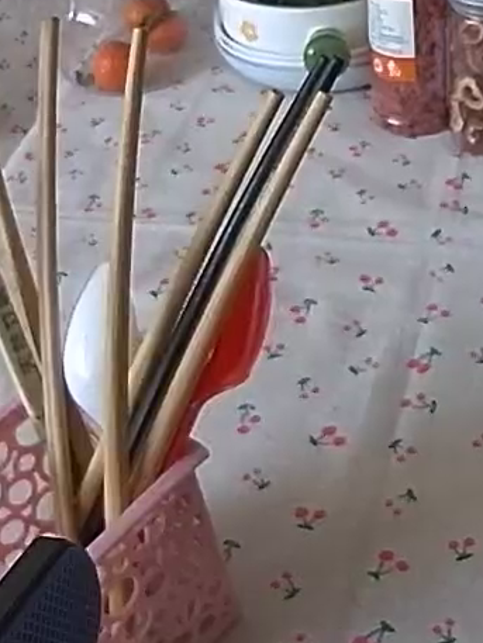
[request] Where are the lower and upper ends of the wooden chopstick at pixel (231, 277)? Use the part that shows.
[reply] (145, 467) and (326, 91)
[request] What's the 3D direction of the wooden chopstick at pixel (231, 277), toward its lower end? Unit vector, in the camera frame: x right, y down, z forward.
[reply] [-0.40, 0.81, 0.42]
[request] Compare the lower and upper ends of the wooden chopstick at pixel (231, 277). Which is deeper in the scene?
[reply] the lower end
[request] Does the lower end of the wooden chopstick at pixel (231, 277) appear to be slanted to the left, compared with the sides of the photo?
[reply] yes
